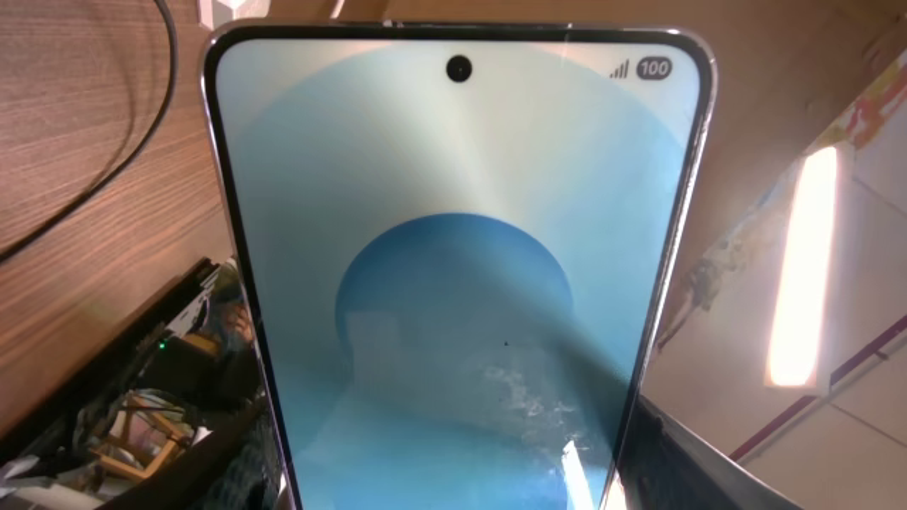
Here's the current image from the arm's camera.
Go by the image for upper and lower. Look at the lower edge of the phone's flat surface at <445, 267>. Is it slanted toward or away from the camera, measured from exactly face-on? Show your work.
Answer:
Normal (right, down, forward): [0.00, 0.42, -0.91]
Result: away from the camera
